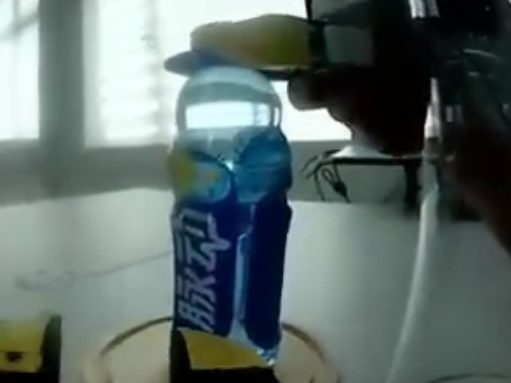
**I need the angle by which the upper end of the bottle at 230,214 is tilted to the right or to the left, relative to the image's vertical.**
Left by 1 degree.

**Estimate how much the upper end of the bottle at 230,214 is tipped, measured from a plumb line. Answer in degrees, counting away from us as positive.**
-1

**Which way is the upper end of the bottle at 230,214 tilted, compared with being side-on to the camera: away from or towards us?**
Towards.

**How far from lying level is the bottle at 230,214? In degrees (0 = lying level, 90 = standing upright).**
89 degrees.

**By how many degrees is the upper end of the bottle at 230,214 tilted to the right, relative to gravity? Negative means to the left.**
-1

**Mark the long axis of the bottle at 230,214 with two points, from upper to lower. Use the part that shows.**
223,66 and 226,361

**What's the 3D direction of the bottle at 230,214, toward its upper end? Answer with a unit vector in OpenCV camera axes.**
x=-0.02, y=-0.99, z=-0.14

